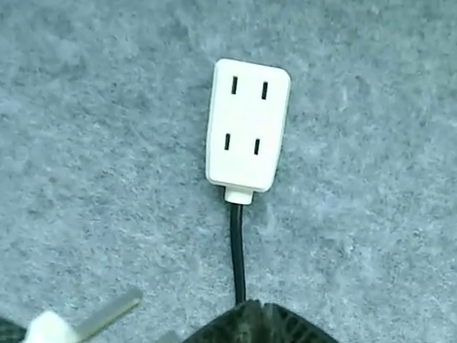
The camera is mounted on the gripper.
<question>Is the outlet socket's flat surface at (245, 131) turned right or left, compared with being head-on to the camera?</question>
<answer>Left</answer>
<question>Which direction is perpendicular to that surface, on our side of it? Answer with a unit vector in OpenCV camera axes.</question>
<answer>[-0.19, 0.07, -0.98]</answer>
